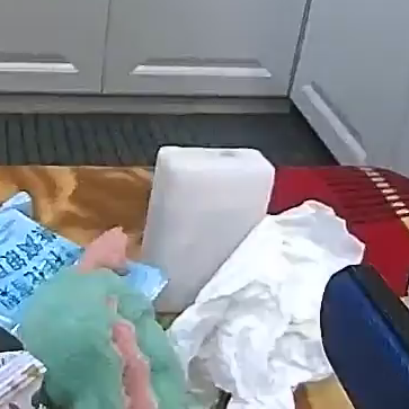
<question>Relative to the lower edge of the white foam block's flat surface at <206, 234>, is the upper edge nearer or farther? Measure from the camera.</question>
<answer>Nearer.</answer>
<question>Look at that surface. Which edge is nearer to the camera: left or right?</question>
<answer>Left.</answer>
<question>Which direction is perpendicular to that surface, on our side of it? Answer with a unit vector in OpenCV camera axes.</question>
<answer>x=0.26, y=0.47, z=-0.84</answer>
